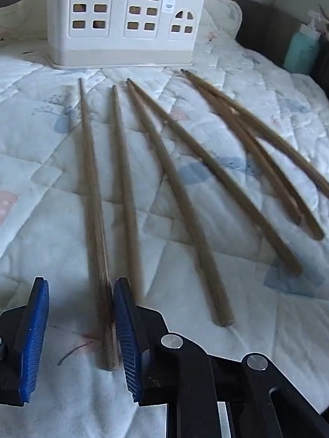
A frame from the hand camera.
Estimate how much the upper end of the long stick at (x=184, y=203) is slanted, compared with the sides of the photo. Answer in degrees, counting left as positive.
23

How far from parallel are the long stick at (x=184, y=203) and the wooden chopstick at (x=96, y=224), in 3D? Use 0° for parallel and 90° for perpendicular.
4 degrees.

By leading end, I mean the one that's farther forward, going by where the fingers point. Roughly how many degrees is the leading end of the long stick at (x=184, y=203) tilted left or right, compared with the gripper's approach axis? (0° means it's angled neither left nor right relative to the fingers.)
Left by 8 degrees.

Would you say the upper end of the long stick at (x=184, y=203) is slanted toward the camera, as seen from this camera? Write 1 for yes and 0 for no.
0

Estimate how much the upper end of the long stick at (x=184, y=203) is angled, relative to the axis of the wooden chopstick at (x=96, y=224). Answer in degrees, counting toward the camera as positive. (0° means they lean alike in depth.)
2

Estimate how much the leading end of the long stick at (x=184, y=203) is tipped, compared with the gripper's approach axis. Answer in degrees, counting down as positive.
-37

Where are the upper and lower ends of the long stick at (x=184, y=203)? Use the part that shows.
(x=127, y=85) and (x=228, y=325)

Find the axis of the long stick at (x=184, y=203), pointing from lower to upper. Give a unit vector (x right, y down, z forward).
[-0.28, -0.79, 0.54]

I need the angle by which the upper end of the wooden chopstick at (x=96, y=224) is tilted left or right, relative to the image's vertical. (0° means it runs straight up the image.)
Left by 6 degrees.

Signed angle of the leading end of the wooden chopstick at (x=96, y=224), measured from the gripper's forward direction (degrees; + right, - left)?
-3

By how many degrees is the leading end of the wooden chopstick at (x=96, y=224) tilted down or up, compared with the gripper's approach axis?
Up by 37 degrees.

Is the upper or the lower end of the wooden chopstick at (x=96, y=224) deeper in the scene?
The upper end.

